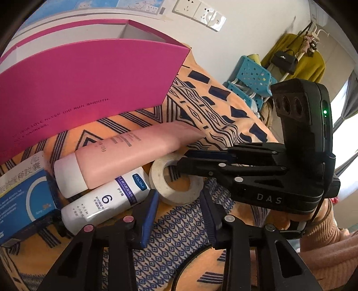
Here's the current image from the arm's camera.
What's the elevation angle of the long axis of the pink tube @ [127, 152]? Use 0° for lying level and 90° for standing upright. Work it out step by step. Ends: right [201, 126]; left [57, 182]
Axis, left to right (right, down, forward): [0.69, -0.29, 0.66]
Up: [0.36, -0.59, -0.72]
Result: 3°
